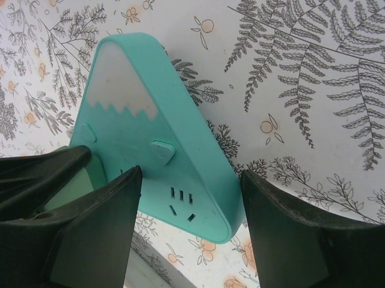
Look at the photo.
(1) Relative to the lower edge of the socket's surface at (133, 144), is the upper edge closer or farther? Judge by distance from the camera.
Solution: Closer
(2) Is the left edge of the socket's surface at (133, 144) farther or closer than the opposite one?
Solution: Farther
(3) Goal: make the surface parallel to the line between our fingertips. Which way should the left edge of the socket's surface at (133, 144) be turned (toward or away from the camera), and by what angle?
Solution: Turn it 29 degrees toward the camera
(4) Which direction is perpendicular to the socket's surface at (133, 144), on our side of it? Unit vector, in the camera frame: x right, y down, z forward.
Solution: [-0.50, 0.36, -0.79]
